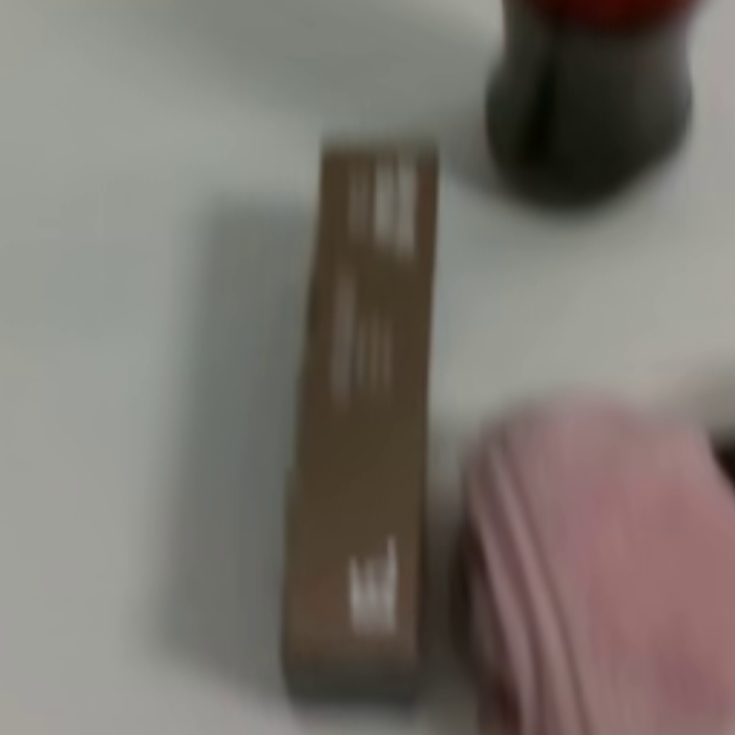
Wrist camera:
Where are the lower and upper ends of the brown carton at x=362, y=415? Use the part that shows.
x=350, y=702 and x=374, y=144
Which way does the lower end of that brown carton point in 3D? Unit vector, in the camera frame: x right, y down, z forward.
[-0.04, 0.91, -0.41]
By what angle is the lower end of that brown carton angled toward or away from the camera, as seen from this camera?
toward by 23°
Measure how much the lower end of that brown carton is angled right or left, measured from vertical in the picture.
left by 2°
